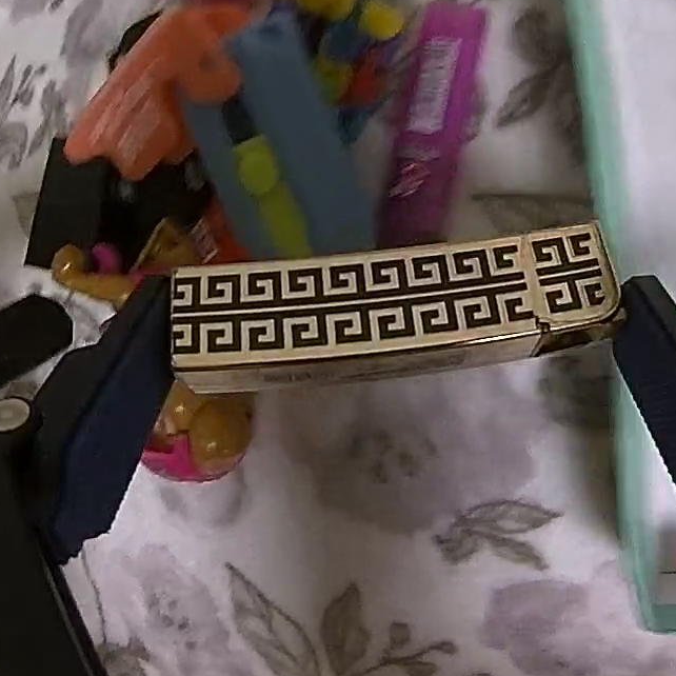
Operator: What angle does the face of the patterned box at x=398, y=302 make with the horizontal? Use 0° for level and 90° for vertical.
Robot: 32 degrees
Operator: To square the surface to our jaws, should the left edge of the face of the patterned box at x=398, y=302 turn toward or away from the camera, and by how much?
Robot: turn it toward the camera by 1 degree
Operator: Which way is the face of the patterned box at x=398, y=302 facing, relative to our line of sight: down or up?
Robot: up
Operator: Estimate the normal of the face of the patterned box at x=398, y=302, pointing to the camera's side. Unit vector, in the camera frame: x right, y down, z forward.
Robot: (-0.09, -0.32, -0.94)
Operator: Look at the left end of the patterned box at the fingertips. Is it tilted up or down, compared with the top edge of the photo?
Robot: down
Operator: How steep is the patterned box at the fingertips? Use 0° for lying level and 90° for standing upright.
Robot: 26 degrees
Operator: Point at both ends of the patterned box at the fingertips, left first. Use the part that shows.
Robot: x=168, y=346 and x=618, y=267
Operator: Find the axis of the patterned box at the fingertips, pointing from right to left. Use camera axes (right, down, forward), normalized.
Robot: (-0.99, 0.16, 0.05)
